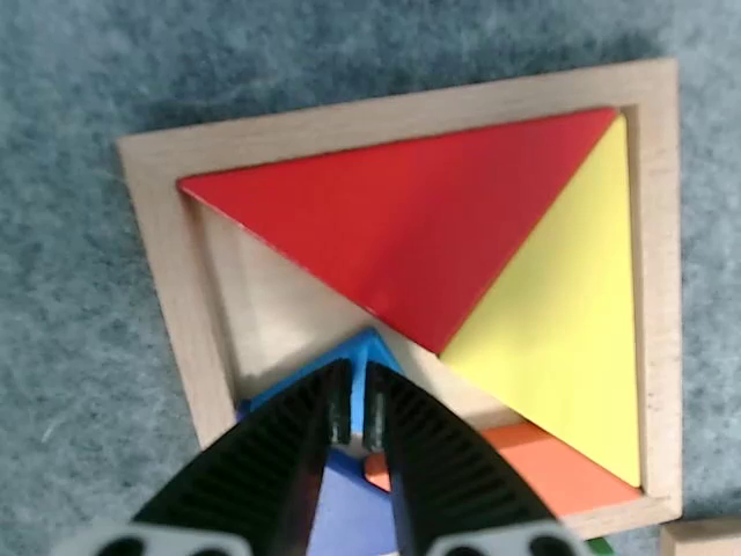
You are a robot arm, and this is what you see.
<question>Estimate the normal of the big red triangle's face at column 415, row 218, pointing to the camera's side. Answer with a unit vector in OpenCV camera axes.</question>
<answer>(0.08, 0.22, -0.97)</answer>
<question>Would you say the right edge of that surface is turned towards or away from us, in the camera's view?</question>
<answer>away</answer>
